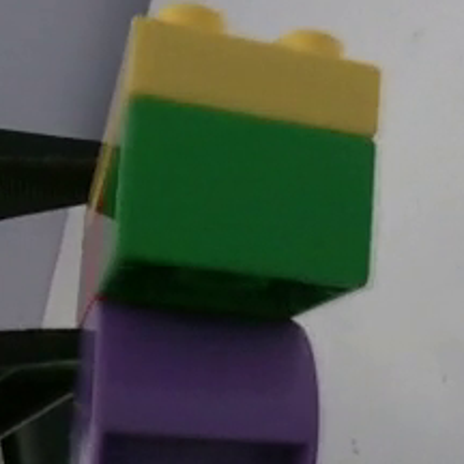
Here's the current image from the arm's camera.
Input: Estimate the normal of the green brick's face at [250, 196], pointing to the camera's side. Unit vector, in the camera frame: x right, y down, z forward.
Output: [0.28, -0.05, -0.96]
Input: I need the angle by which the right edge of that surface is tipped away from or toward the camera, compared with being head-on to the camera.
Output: 18 degrees away from the camera
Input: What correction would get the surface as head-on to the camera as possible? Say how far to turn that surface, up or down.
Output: Turn it 5 degrees down
